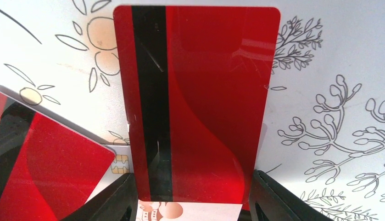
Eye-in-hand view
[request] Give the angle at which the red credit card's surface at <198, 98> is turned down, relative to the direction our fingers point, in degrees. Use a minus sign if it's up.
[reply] 1
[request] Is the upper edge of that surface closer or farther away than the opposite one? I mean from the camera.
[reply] Closer.
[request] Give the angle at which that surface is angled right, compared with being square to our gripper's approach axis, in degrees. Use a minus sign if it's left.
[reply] 0
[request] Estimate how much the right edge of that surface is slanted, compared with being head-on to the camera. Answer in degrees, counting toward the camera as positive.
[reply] 0
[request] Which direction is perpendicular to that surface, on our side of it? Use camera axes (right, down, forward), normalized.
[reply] x=-0.02, y=0.43, z=-0.90
